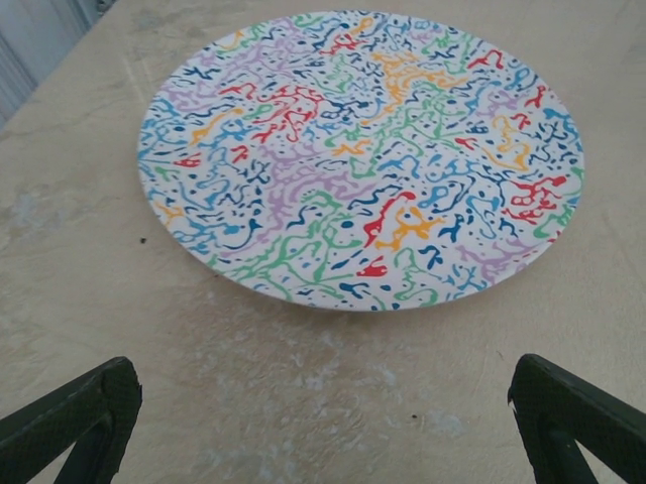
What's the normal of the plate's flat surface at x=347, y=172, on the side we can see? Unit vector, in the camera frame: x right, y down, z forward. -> (0.00, -0.57, -0.82)
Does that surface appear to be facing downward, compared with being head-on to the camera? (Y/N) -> N
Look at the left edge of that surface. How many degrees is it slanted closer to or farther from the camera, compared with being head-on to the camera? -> closer to the camera by 3°
